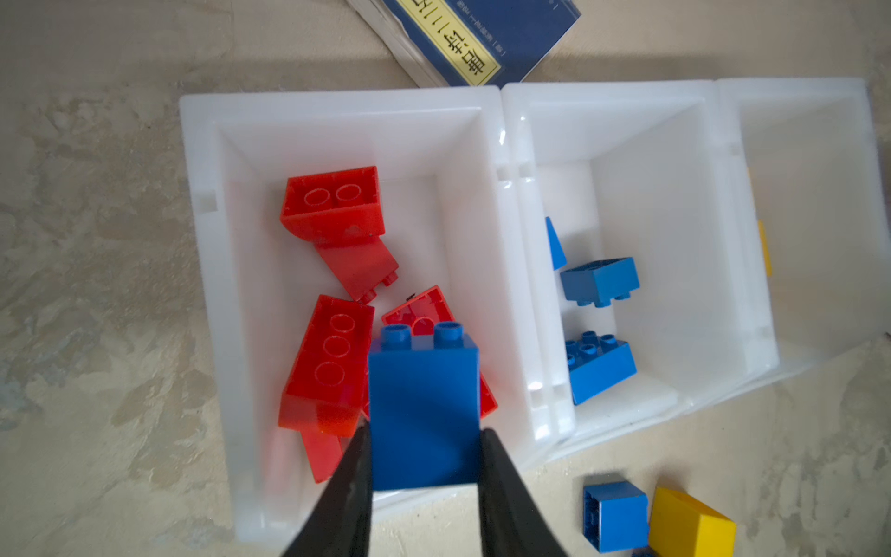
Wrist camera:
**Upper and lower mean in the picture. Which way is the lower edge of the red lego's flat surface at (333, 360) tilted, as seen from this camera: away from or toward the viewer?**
toward

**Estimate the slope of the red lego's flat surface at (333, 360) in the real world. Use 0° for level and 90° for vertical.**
54°

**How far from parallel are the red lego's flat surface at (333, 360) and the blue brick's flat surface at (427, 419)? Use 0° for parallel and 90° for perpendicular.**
62°

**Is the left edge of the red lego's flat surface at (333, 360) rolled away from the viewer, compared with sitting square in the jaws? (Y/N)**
N

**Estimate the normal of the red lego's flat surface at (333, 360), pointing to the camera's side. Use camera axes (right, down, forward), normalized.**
x=0.28, y=-0.81, z=-0.51

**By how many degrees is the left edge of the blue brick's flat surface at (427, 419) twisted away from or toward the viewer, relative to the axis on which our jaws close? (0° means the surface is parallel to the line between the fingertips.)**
1° toward

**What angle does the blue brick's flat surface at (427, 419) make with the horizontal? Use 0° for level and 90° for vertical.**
12°

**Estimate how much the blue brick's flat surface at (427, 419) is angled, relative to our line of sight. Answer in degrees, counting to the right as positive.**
1

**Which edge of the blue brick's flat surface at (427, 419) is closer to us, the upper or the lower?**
upper

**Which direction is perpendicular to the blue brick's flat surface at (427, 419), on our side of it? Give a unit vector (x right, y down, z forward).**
x=0.08, y=0.07, z=-0.99

